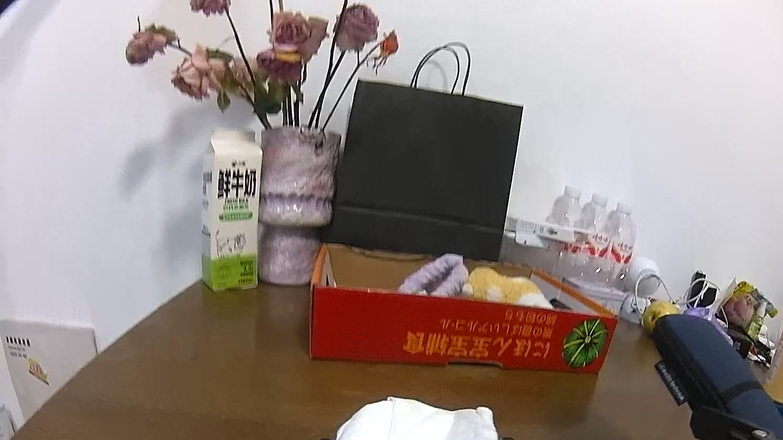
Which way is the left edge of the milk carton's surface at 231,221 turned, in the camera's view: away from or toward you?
toward me

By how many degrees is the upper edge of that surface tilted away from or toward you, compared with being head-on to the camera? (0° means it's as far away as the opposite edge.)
6 deg toward me

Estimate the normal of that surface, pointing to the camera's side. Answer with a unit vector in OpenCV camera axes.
x=0.63, y=0.13, z=-0.77

